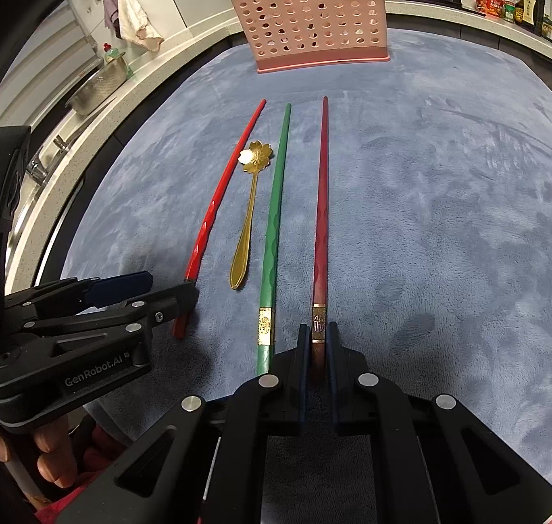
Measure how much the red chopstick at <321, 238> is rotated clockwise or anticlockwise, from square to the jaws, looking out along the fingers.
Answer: Clockwise by 2°
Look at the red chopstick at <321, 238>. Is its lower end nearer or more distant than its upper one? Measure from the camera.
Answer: Nearer
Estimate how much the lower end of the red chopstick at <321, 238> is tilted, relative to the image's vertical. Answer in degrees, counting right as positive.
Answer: -2
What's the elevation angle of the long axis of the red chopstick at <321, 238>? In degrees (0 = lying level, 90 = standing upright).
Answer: 1°
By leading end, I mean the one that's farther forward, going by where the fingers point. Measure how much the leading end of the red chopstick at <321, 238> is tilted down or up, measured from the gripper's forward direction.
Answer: Up by 53°
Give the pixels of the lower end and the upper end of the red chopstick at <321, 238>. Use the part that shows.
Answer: <317, 381> and <325, 96>
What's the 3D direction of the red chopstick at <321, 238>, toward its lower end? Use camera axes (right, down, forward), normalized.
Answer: [-0.10, 0.91, -0.40]
